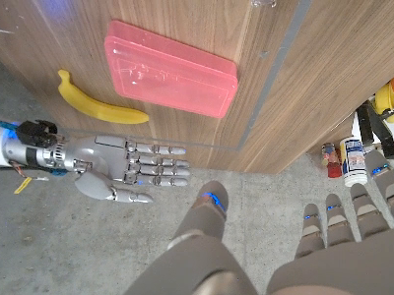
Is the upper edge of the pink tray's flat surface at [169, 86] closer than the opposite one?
Yes

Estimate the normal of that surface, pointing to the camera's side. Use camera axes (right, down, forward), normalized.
(-0.08, 0.89, -0.44)

